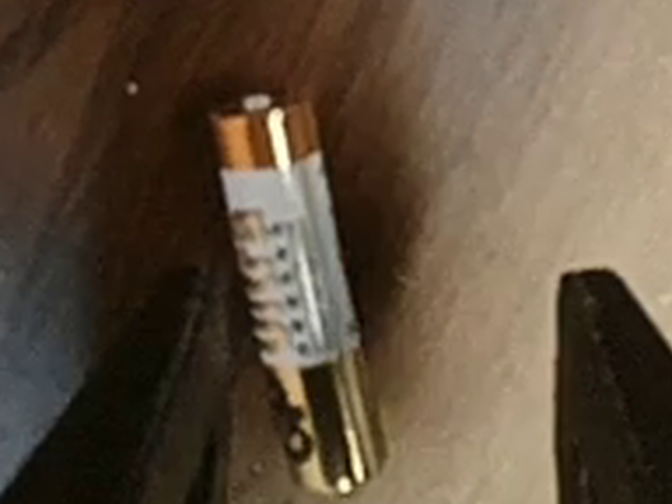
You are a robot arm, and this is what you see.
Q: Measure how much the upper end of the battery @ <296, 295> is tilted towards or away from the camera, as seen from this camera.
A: Towards the camera by 25°.
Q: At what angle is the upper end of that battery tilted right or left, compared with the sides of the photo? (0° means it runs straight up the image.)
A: Left by 12°.
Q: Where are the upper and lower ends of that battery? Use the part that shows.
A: <255, 95> and <341, 494>
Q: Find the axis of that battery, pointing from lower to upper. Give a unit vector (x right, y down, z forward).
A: (-0.17, -0.91, -0.38)
